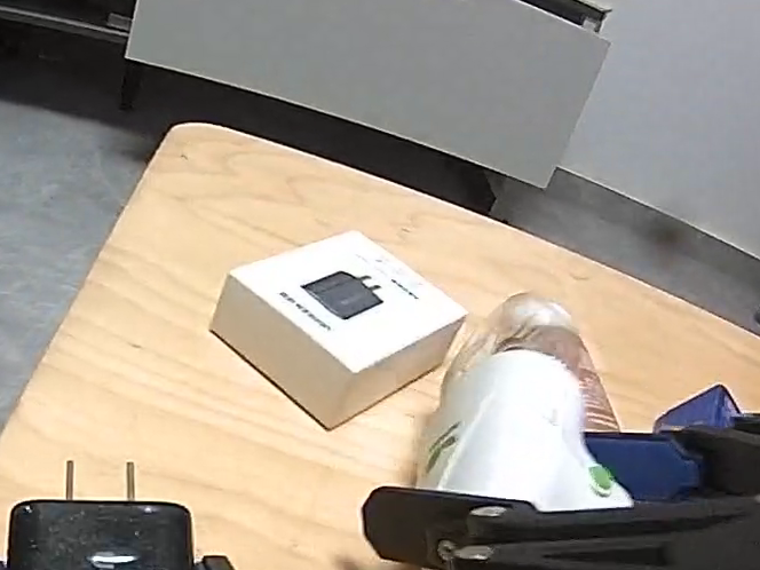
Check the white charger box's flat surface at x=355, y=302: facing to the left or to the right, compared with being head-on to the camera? right
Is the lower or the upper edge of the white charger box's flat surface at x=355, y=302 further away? upper
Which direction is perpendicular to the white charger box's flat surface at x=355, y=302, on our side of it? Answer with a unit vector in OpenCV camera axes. x=0.36, y=-0.80, z=-0.48
